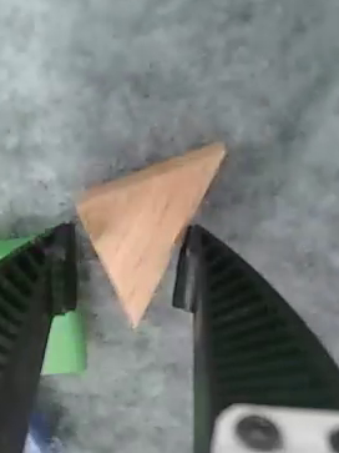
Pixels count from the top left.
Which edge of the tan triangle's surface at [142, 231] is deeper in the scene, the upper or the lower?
lower
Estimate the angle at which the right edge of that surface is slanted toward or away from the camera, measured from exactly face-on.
0 deg
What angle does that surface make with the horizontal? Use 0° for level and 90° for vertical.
3 deg
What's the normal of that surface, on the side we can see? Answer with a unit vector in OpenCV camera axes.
x=0.05, y=0.48, z=-0.88
